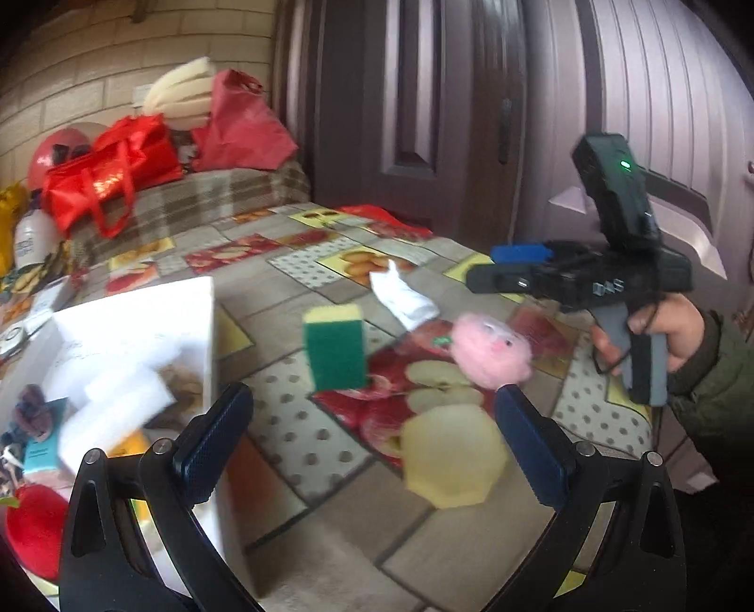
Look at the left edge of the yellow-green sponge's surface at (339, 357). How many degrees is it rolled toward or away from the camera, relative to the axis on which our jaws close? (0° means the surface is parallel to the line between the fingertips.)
toward the camera by 8 degrees
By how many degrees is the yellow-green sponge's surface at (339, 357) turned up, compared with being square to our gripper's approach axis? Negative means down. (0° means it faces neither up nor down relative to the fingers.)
-9
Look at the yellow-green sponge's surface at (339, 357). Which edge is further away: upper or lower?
the lower edge
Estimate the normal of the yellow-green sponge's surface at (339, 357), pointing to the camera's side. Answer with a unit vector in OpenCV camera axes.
x=0.16, y=0.40, z=-0.90
